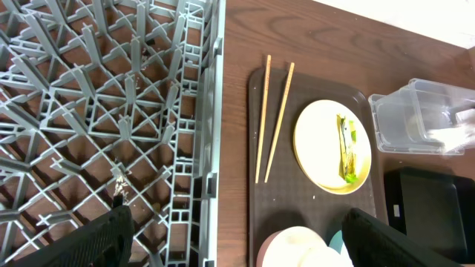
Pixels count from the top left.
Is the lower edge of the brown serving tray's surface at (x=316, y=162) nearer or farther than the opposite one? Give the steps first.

Normal (right, down, forward): x=0.36, y=-0.24, z=-0.90
Result: Nearer.

